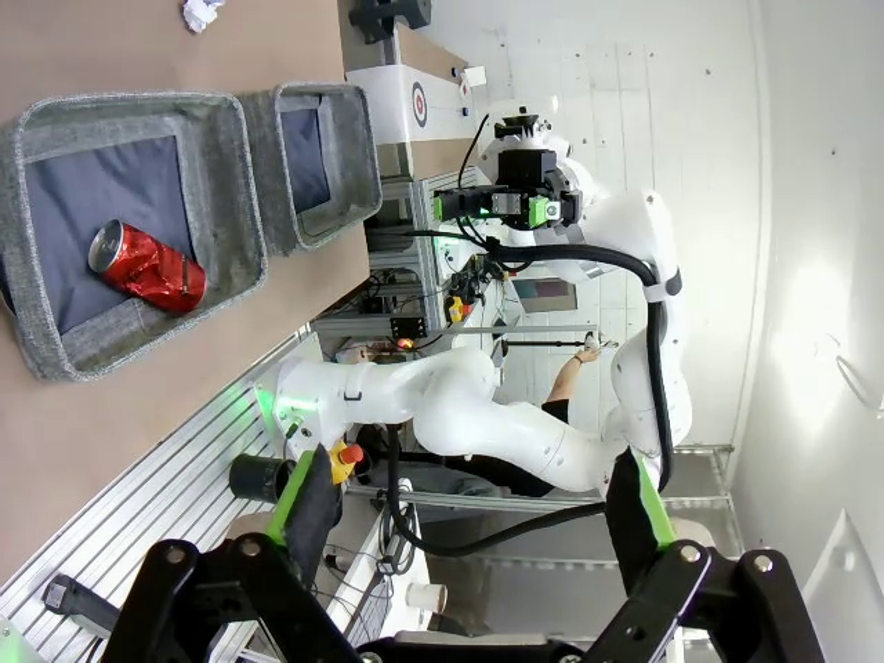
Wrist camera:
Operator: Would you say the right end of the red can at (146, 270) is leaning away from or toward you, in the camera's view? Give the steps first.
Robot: Ends: right (202, 299); left (92, 241)
Axis, left to right (right, down, forward): x=0.41, y=0.33, z=0.85
Result: away from me
